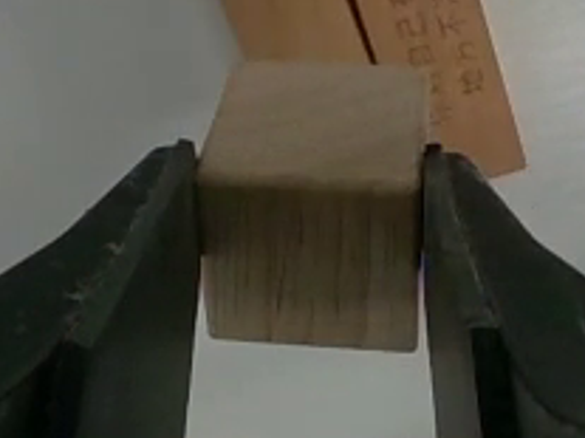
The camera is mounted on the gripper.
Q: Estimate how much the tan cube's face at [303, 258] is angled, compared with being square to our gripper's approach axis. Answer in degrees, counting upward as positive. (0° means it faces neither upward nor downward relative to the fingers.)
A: 24
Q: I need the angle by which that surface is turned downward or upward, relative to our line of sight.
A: Down by 38°
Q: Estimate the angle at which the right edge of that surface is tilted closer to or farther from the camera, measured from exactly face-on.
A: Closer by 8°
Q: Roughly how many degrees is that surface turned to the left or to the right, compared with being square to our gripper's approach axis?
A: Left by 4°
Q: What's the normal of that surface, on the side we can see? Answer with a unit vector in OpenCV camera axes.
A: [-0.12, 0.58, -0.80]
